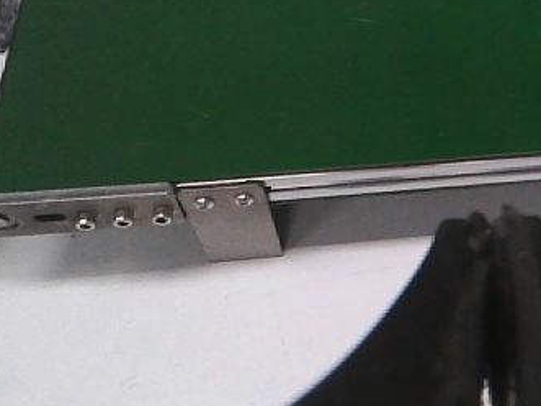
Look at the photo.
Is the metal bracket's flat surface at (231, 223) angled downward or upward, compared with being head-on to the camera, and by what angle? 63 degrees down.
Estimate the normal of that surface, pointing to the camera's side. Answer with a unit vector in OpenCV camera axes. x=0.01, y=0.88, z=-0.47
